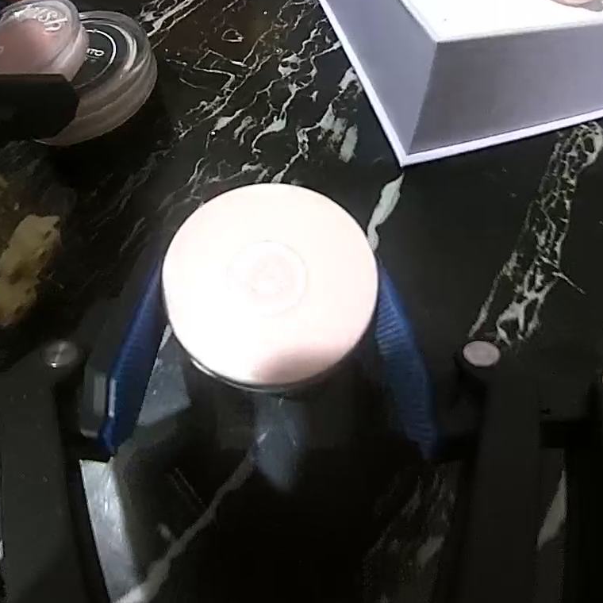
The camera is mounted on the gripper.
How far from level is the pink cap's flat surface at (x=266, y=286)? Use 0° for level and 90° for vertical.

1 deg

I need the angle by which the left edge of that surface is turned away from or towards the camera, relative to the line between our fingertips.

away by 2 deg

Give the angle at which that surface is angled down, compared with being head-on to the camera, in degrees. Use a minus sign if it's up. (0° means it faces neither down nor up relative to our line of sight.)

-21

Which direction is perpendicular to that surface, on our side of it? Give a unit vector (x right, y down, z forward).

(0.03, -0.34, -0.94)

